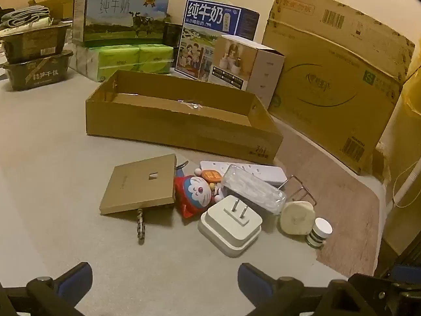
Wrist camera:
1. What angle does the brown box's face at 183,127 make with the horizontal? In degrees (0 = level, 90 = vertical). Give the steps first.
Normal (right, down, forward): [0.07, 0.57, -0.82]
Up: [0.26, -0.80, -0.54]
Result: 90°
